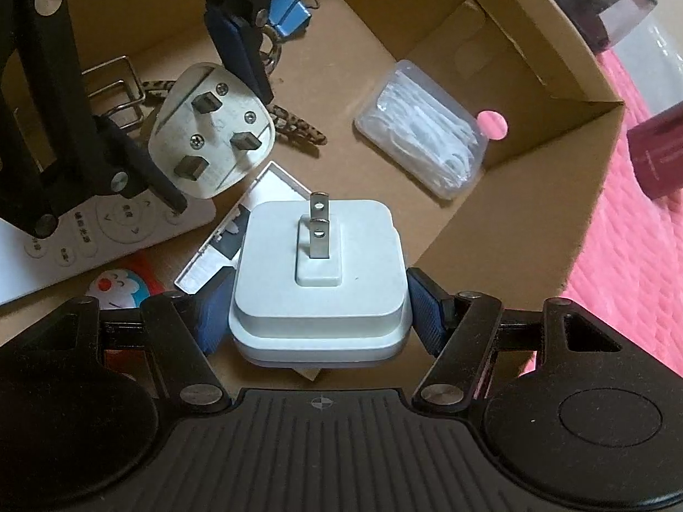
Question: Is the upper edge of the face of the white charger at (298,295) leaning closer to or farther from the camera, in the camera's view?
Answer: farther

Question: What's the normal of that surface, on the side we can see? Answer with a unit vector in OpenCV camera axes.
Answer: (0.00, -0.66, -0.75)

